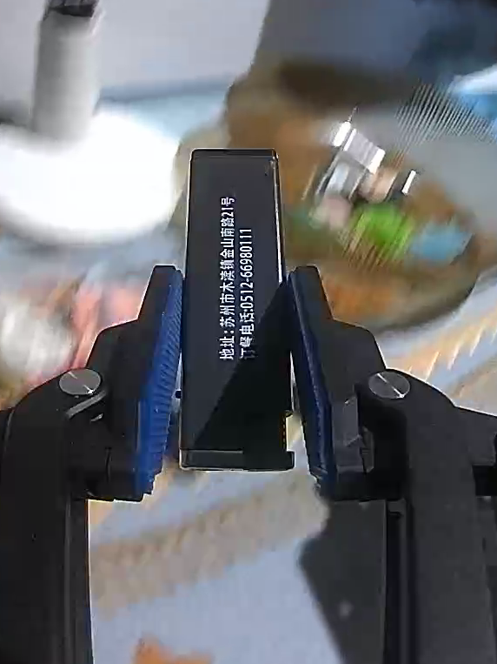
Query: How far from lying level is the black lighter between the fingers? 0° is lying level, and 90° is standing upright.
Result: 19°
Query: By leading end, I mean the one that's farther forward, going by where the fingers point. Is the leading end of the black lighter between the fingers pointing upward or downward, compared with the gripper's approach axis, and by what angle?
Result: 37° upward
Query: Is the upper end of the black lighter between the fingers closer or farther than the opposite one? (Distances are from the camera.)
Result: farther
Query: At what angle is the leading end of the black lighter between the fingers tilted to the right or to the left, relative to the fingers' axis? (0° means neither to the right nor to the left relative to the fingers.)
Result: 1° to the right
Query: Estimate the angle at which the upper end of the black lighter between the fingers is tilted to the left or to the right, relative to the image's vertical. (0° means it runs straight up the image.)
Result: 0°
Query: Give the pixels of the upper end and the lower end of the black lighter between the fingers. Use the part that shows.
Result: x=234, y=148 and x=234, y=471
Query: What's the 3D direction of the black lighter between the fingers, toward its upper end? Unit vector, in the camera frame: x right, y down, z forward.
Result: [-0.01, -0.95, 0.31]
